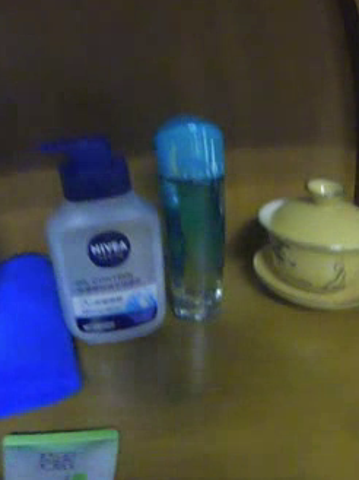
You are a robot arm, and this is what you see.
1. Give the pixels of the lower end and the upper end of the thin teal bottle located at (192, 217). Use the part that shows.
(193, 320) and (183, 115)
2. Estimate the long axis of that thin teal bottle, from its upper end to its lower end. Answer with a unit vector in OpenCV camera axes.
(0.02, 0.88, 0.48)
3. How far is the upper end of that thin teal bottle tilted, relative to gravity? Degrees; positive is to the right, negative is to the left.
0
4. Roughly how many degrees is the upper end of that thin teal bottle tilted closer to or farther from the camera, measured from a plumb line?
0 deg
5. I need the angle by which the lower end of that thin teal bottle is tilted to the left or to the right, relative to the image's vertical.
3 deg right
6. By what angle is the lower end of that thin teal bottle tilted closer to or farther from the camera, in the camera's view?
27 deg farther
